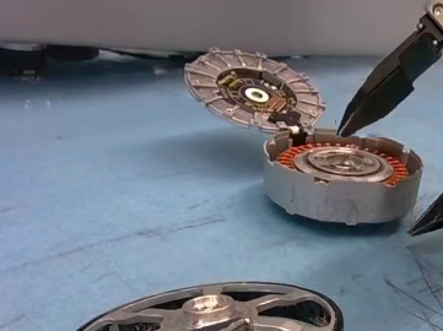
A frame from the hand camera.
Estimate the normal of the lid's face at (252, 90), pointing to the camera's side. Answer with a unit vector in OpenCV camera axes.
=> (0.18, -0.67, -0.72)
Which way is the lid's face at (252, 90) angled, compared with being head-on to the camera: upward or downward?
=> Upward.
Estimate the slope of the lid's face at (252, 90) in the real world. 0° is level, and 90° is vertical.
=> 29°.
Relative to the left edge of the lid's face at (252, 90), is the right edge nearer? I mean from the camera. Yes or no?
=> No.
